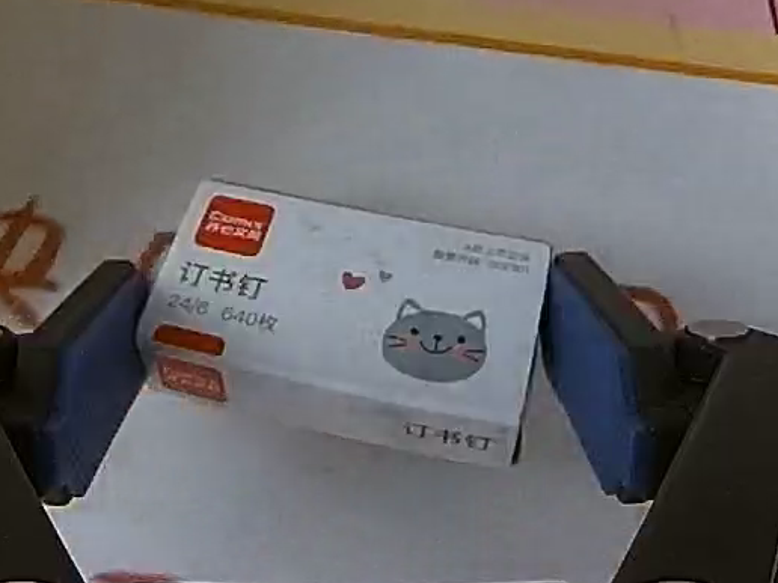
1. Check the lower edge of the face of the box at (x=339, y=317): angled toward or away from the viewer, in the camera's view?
toward
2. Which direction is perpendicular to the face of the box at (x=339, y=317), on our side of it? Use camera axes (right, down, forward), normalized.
[-0.03, -0.55, -0.83]
